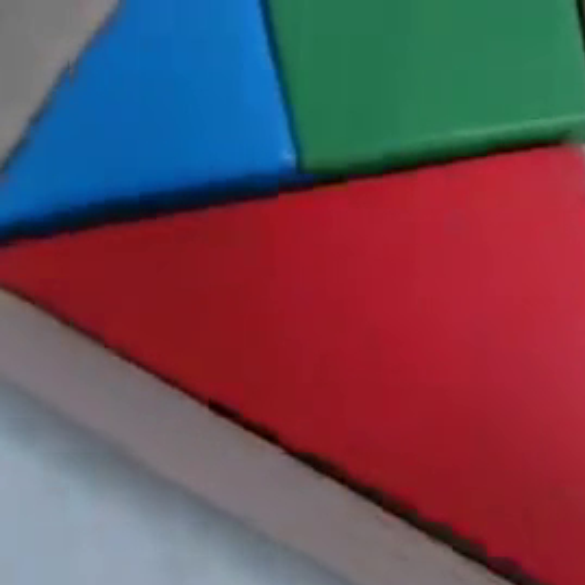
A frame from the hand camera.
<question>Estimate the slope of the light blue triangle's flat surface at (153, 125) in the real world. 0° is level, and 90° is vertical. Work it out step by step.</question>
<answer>Normal (right, down, forward): [-0.15, -0.26, -0.95]
Up: [-0.17, -0.28, -0.94]
Result: 2 deg</answer>
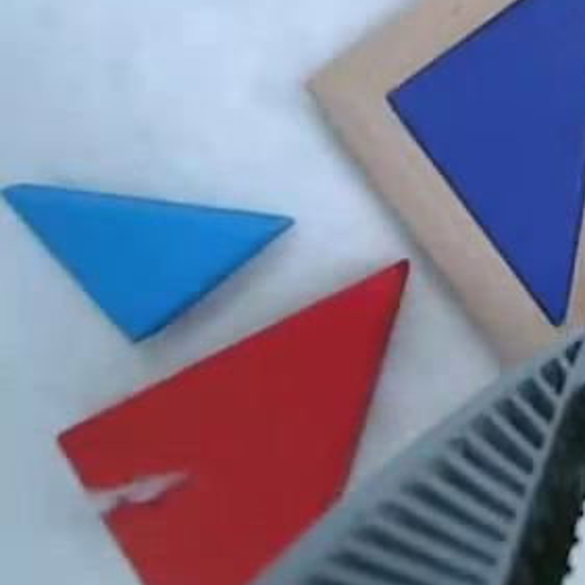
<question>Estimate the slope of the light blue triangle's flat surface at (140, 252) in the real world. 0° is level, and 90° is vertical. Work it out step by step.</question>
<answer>Normal (right, down, forward): [-0.37, 0.20, -0.91]
Up: [-0.38, 0.20, -0.90]
Result: 0 deg</answer>
